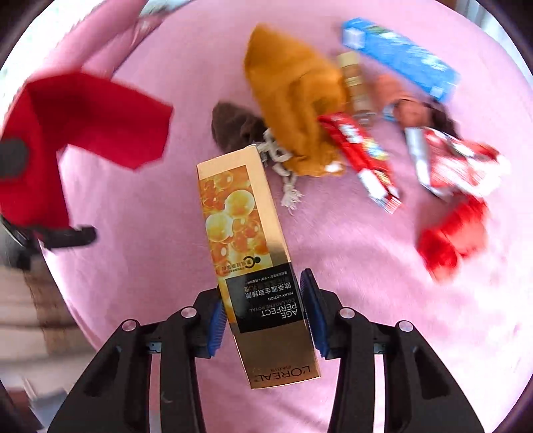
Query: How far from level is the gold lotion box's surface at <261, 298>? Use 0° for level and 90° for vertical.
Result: 6°
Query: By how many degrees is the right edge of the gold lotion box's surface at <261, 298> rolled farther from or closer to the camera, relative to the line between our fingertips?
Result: Closer by 6°
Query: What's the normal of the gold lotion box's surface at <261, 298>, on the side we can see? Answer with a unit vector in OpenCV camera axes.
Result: (-0.10, -0.22, -0.97)
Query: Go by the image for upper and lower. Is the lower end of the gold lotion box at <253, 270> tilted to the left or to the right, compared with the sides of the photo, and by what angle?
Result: Right by 13°
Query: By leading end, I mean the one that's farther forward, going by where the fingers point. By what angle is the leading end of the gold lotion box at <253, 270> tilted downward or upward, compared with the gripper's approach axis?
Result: Up by 64°
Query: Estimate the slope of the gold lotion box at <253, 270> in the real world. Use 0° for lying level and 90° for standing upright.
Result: 2°
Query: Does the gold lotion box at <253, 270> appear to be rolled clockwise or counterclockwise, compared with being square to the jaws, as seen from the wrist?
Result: CCW
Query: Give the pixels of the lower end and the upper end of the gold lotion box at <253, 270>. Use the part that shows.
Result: <283, 388> and <228, 150>
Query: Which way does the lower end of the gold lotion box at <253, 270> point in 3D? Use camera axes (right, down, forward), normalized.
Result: (0.22, 0.95, -0.22)
